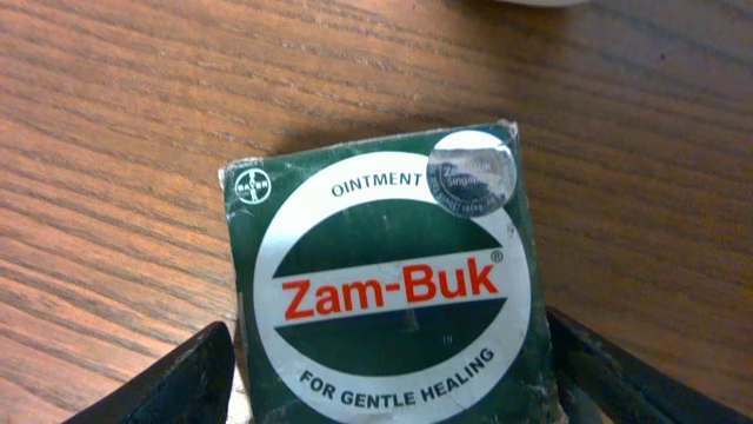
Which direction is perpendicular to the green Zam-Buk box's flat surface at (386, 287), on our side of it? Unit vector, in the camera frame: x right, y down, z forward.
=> [-0.03, -0.07, -1.00]
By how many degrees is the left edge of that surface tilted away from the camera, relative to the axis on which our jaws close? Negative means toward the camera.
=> 2
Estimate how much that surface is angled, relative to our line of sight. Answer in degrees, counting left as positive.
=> 0
